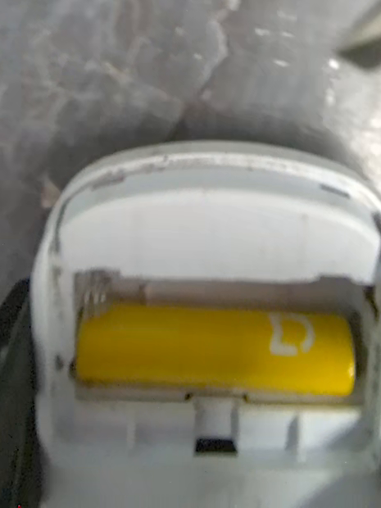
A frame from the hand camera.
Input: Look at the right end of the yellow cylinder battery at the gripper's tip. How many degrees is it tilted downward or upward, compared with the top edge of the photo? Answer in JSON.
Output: {"direction": "down", "degrees": 4}
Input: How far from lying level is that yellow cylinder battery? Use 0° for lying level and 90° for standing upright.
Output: 1°.
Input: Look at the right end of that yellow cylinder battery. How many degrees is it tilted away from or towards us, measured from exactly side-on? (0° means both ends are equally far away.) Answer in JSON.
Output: {"direction": "away", "degrees": 5}
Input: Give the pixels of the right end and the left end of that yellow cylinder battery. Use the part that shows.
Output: (x=355, y=361) and (x=76, y=340)
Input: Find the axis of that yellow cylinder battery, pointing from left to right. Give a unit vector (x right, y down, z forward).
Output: [1.00, 0.08, 0.03]
